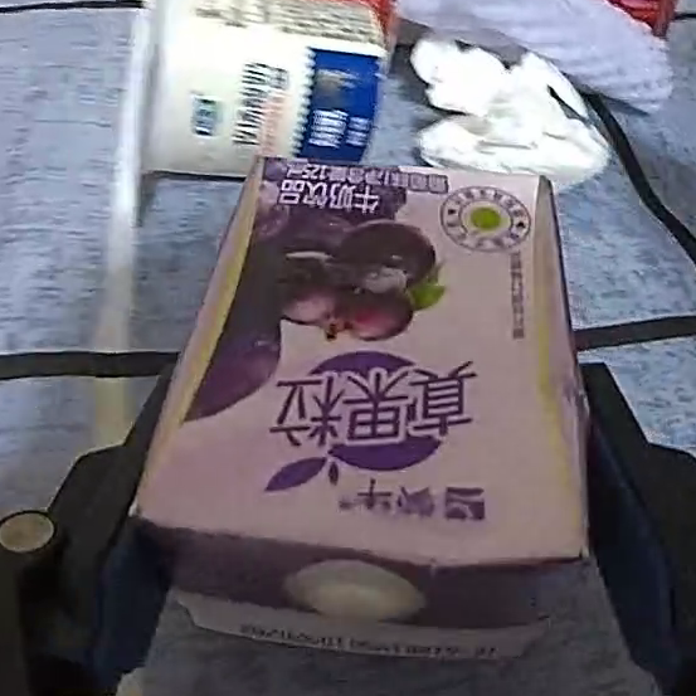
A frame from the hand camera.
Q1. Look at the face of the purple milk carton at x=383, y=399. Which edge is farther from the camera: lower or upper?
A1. Upper.

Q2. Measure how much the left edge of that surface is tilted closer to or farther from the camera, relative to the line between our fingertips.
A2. Closer by 4°.

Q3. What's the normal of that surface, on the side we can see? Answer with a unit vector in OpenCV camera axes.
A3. (0.04, -0.65, -0.76)

